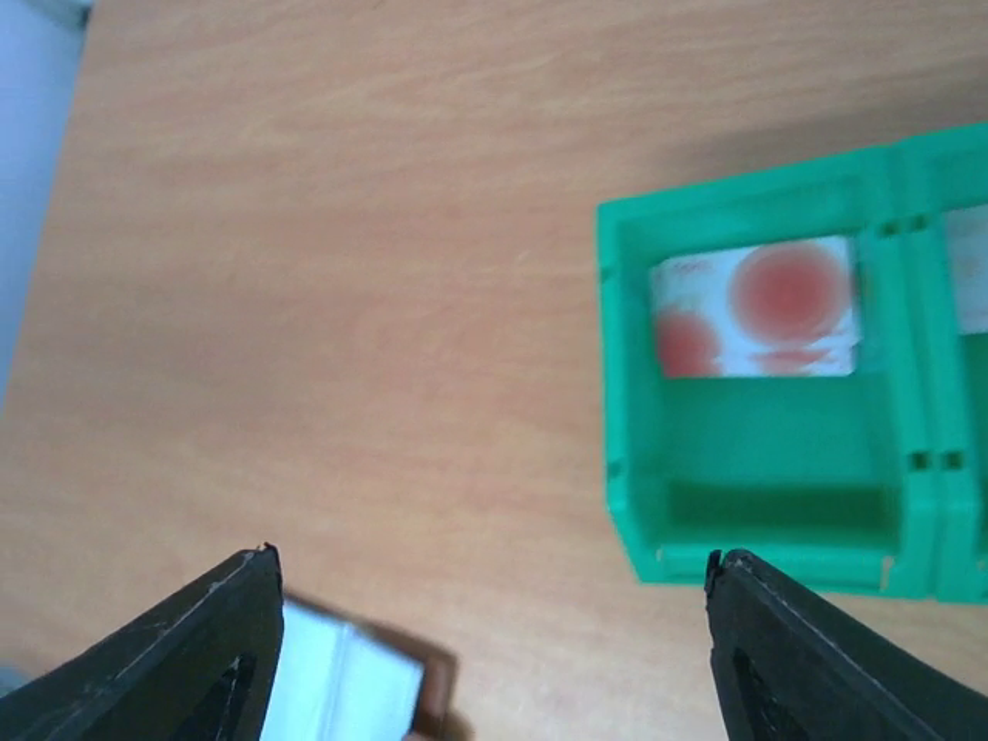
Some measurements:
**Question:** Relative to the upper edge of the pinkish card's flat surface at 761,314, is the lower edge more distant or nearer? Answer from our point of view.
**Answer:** Nearer.

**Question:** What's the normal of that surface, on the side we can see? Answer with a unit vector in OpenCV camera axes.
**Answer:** x=-0.45, y=-0.08, z=-0.89

